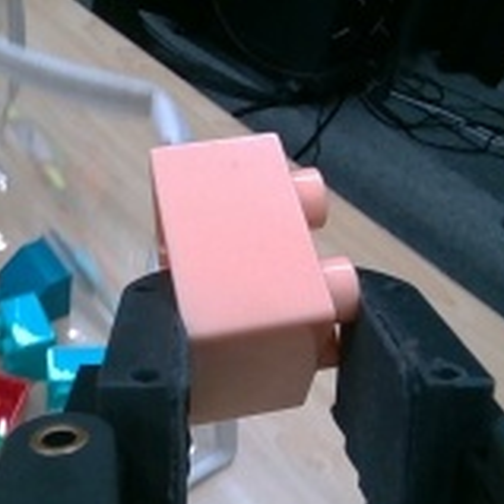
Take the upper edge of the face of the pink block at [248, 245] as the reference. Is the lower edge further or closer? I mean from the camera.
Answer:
Closer.
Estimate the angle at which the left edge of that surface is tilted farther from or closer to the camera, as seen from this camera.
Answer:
4 degrees closer.
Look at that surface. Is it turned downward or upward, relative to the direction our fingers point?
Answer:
Up.
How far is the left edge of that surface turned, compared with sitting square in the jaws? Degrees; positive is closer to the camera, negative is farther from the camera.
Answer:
0
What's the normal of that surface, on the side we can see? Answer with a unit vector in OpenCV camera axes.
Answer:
x=0.06, y=-0.48, z=-0.88
